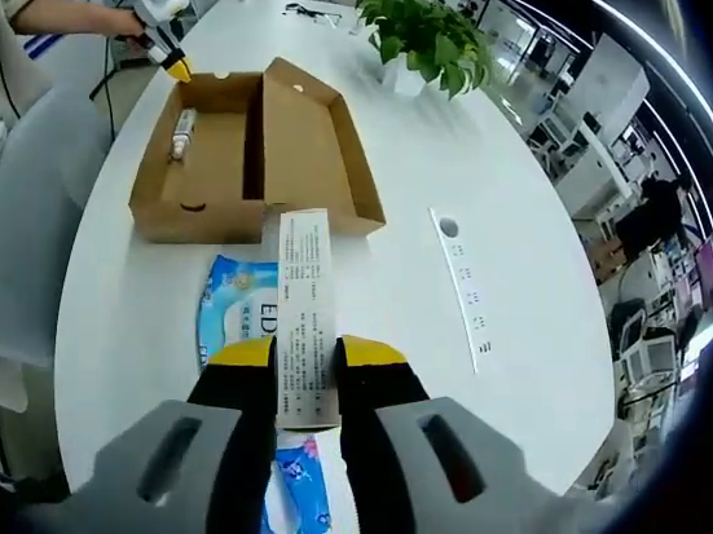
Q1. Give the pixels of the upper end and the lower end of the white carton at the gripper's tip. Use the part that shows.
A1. (x=304, y=210) and (x=306, y=428)

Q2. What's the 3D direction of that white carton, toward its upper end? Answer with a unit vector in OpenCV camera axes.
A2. (-0.10, -0.91, 0.41)

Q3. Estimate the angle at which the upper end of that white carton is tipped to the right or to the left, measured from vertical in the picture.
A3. 0 degrees.

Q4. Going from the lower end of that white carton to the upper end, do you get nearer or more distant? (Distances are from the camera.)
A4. More distant.

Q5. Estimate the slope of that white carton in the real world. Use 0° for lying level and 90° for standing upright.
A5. 1 degree.

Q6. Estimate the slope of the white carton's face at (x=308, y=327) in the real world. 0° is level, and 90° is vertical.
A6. 11 degrees.

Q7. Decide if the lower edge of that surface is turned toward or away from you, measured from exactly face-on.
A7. Toward me.

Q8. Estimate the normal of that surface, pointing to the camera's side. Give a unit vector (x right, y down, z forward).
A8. (0.13, -0.41, -0.90)

